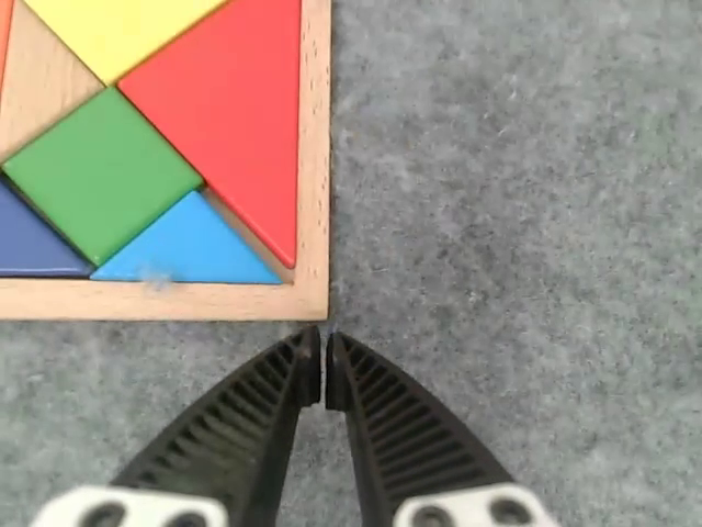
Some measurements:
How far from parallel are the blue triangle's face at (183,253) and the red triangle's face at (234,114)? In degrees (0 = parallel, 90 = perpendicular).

1 degree

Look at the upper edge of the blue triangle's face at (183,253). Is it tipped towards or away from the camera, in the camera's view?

away from the camera

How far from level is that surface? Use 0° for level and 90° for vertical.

1 degree

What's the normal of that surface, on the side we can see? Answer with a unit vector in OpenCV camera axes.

(0.18, -0.13, -0.97)

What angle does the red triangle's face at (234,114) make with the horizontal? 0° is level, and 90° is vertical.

1 degree

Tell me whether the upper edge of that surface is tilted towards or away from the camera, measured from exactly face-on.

away from the camera

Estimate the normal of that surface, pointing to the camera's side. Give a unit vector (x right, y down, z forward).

(0.18, -0.12, -0.98)

